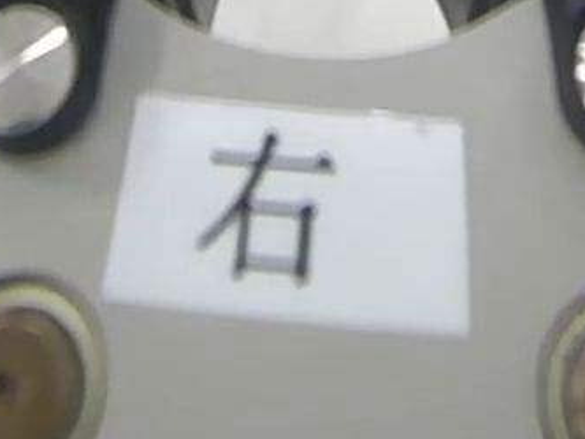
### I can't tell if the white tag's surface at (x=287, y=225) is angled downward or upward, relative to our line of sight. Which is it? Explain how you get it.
Normal (right, down, forward): [0.01, -0.27, -0.96]
Result: upward

